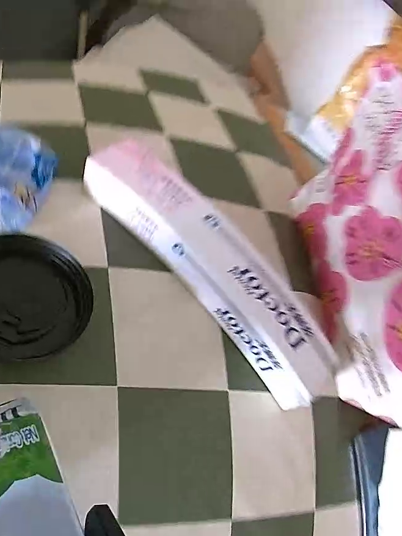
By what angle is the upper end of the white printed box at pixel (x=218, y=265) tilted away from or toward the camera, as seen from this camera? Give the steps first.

Ends: upper (x=93, y=151); lower (x=317, y=403)
Axis, lower to upper (right, down, forward): x=-0.67, y=-0.73, z=0.13
Result: Away by 7 degrees

